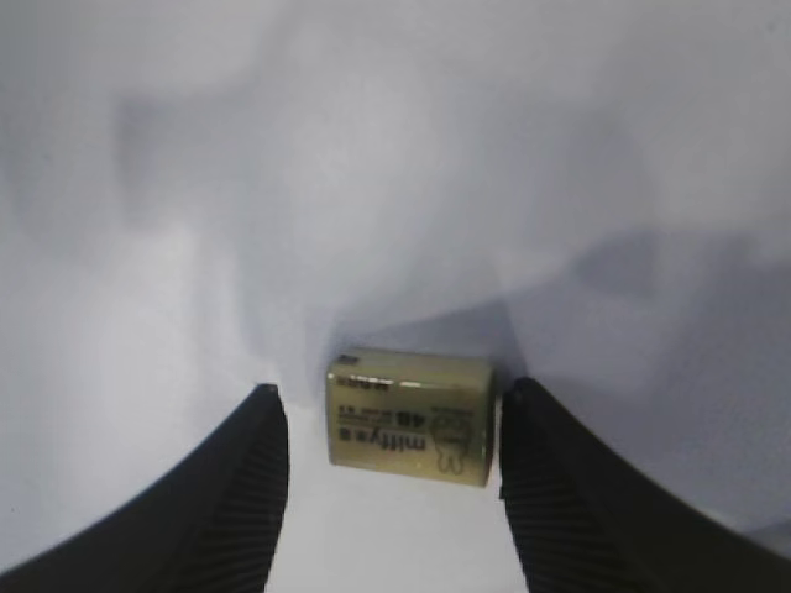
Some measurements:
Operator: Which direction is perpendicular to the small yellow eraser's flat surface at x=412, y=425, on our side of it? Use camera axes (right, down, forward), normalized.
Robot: x=-0.28, y=0.23, z=-0.93
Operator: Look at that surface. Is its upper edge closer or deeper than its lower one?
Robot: Closer
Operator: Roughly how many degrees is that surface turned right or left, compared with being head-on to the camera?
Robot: Left by 16 degrees
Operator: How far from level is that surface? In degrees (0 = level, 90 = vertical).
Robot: 7 degrees
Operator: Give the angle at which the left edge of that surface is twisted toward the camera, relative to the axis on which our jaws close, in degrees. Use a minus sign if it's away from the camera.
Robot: -18
